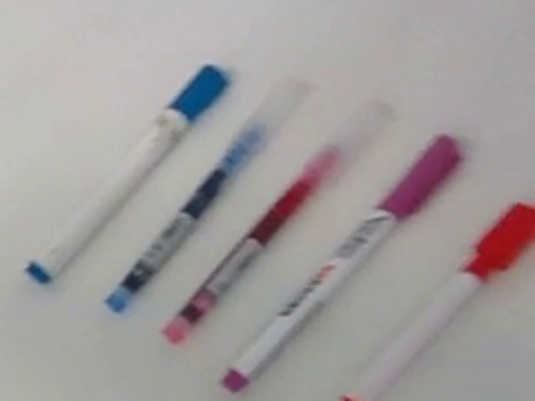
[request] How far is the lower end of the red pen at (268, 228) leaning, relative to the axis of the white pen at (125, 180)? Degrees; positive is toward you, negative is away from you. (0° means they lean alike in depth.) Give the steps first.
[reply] Ends: lower (167, 339); upper (382, 103)
Axis, upper to lower (right, down, forward): (-0.58, 0.70, -0.41)
Other ends: lower (39, 282); upper (219, 68)
Other axis, upper to lower: (-0.58, 0.74, -0.35)
Result: 4
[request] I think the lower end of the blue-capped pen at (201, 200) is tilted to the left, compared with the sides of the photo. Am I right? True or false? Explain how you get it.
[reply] Ends: lower (113, 309); upper (299, 79)
Result: True.
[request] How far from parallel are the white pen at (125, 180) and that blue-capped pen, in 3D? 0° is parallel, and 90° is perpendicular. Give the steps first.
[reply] Ends: upper (219, 68); lower (39, 282)
Axis, lower to upper (right, down, forward): (0.58, -0.74, 0.35)
Other ends: upper (299, 79); lower (113, 309)
Other axis, lower to upper: (0.53, -0.73, 0.43)
Result: 5°.
